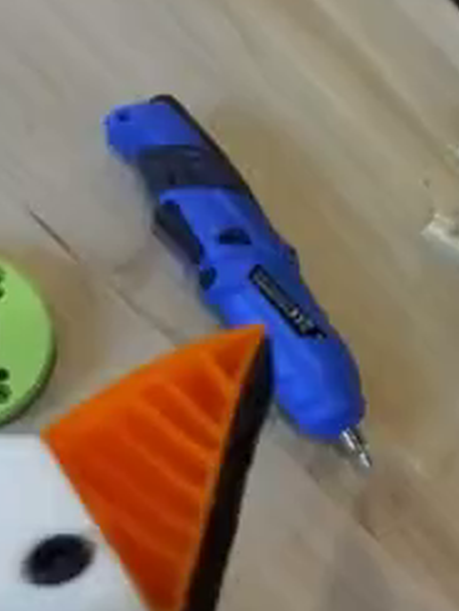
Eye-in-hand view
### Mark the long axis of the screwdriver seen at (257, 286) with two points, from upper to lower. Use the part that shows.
(131, 99) and (375, 462)

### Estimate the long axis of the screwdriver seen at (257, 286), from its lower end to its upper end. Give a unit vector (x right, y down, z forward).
(-0.54, -0.82, 0.18)

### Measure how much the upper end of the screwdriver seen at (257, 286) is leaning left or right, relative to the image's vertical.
34° left

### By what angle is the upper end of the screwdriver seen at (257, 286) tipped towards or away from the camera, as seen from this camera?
11° away from the camera

